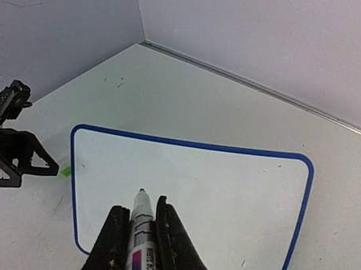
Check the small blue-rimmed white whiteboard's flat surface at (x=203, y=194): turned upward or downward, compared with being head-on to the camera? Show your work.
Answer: Normal (right, down, forward): x=-0.31, y=0.19, z=-0.93
Result: down
